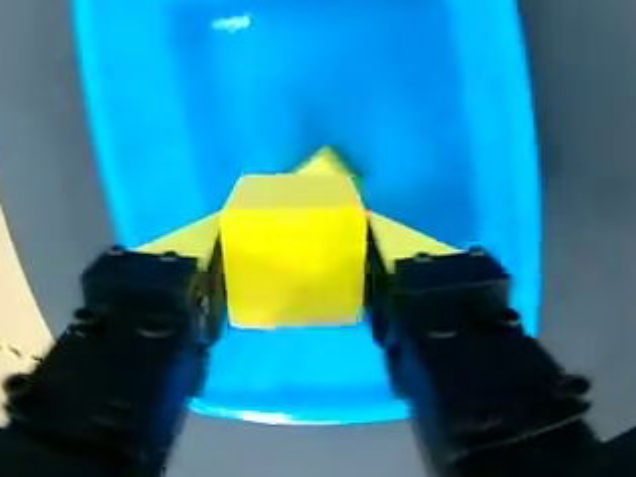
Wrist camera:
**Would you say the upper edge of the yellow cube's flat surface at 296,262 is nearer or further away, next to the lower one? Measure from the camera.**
Nearer

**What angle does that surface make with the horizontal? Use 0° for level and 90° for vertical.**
10 deg

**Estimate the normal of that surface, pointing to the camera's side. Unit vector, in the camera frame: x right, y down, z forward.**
(0.02, 0.35, -0.94)

